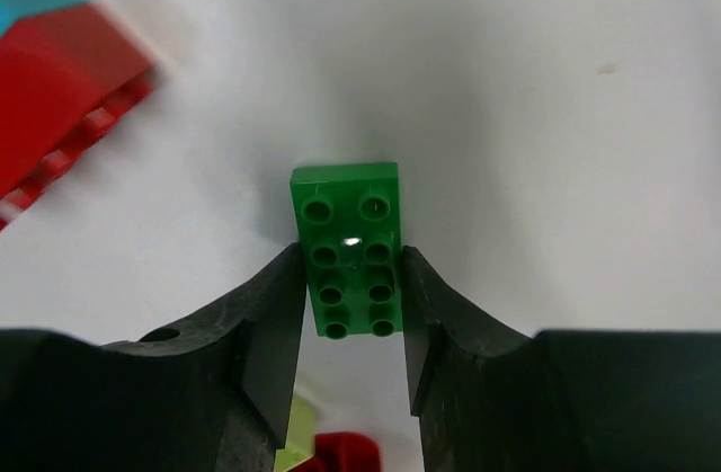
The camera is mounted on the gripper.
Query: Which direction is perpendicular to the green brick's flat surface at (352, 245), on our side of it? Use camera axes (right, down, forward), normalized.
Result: [0.01, 0.58, -0.81]
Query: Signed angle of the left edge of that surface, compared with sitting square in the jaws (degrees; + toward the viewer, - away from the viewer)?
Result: 2
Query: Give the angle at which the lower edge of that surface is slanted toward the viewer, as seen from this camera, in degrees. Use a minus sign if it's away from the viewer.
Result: -37
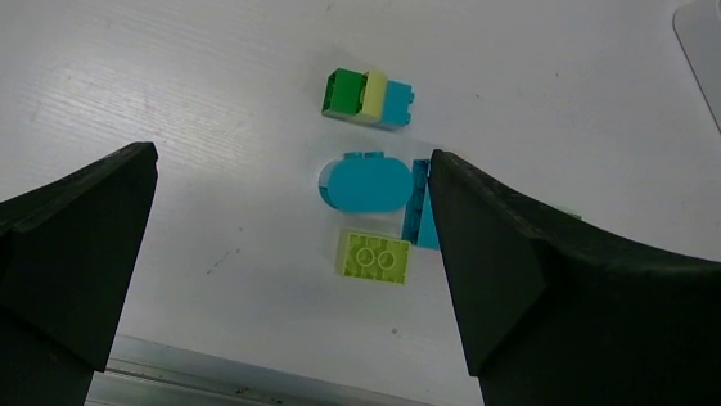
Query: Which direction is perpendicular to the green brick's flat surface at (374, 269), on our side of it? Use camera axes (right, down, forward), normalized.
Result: [0.22, 0.01, -0.98]
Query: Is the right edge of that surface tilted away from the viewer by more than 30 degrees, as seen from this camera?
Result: no
